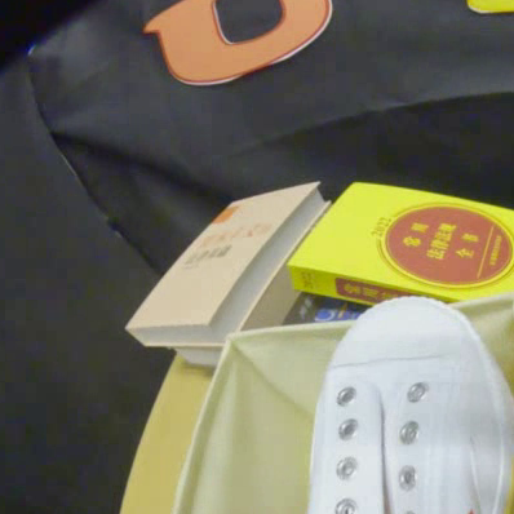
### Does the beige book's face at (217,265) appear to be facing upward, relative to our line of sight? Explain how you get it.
Normal (right, down, forward): x=-0.48, y=-0.75, z=-0.46
Result: Yes.

